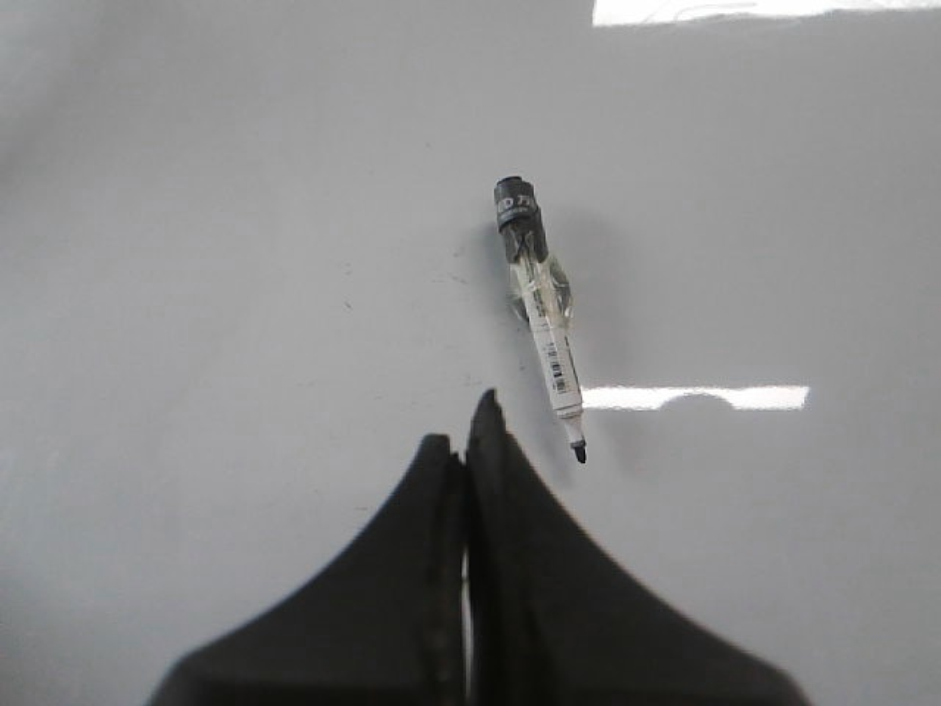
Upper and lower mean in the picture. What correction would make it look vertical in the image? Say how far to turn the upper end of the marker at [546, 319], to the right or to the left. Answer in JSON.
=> {"turn": "right", "degrees": 14}
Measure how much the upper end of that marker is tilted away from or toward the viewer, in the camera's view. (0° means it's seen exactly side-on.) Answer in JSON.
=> {"direction": "away", "degrees": 5}
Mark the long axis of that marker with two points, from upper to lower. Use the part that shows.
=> [510, 176] and [582, 462]
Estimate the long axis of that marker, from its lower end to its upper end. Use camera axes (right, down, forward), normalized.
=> x=-0.23, y=-0.97, z=0.07
